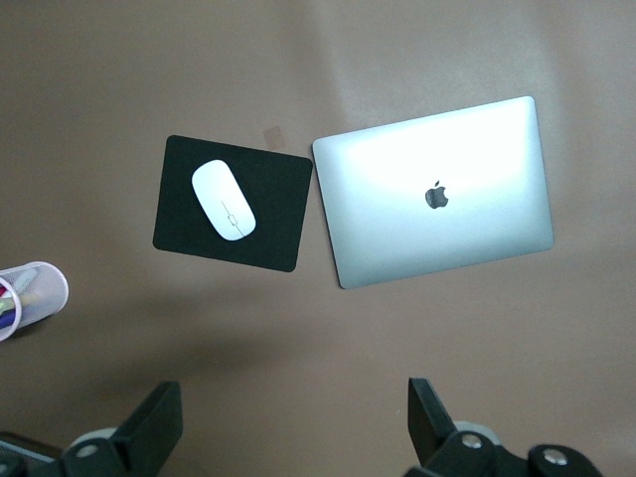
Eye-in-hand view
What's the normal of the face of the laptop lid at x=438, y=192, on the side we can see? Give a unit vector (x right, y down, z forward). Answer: [-0.03, 0.10, -0.99]
